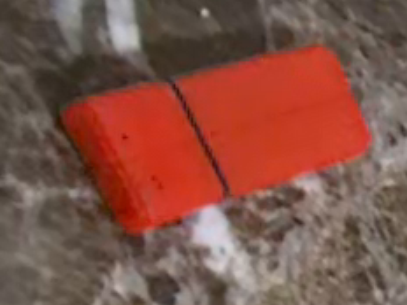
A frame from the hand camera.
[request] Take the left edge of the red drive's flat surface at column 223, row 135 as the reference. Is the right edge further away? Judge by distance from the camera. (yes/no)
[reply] yes
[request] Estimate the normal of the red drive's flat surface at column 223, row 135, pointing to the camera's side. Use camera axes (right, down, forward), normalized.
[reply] (0.60, -0.28, -0.75)
